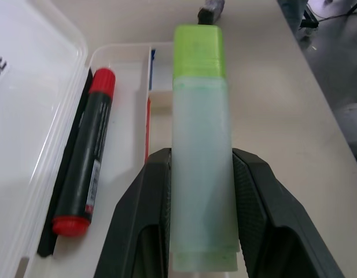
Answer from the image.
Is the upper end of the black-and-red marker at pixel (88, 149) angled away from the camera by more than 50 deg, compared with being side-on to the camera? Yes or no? No
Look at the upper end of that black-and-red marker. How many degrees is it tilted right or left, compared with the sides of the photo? Right by 12 deg
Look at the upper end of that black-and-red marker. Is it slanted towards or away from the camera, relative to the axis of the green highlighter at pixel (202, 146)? Away from the camera
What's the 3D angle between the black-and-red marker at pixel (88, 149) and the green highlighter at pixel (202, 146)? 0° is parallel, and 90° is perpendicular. 17 deg
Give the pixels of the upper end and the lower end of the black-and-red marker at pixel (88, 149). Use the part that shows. (105, 68) and (70, 236)
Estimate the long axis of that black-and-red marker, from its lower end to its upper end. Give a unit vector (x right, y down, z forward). x=-0.06, y=-0.79, z=0.61
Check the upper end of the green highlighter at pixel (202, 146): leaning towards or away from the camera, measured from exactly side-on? Away from the camera
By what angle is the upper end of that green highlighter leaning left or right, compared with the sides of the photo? Left by 1 deg
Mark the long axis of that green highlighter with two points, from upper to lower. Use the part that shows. (199, 24) and (204, 271)
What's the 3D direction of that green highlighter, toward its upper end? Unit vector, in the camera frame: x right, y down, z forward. x=0.02, y=-0.93, z=0.36
